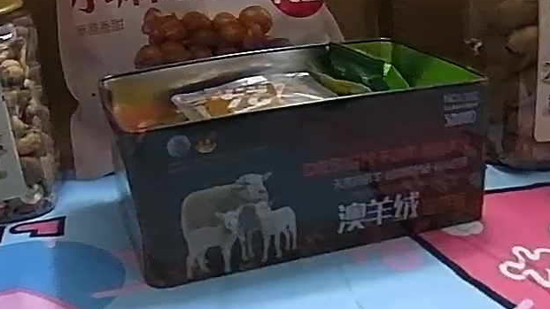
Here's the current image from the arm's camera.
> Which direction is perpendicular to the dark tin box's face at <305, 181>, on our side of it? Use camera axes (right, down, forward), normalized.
x=0.34, y=0.33, z=-0.88
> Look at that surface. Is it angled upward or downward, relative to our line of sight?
down
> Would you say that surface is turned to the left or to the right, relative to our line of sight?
right
